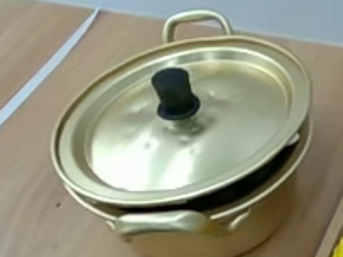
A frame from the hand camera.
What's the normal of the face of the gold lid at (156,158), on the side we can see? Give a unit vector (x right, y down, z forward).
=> (-0.30, -0.75, -0.59)
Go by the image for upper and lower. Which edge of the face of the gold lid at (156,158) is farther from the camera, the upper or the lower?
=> The upper edge.
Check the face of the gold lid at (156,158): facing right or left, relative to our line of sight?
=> Left.
